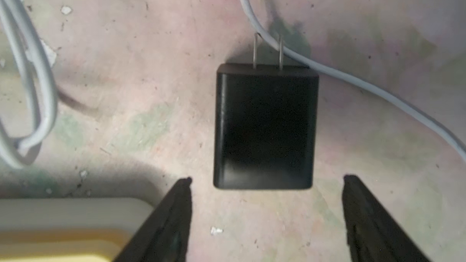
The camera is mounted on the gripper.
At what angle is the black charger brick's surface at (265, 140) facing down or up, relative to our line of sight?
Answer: 23° down
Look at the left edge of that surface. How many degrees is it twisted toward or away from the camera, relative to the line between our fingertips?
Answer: 4° toward
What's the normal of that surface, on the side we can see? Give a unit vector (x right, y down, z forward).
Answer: x=-0.03, y=0.37, z=-0.93
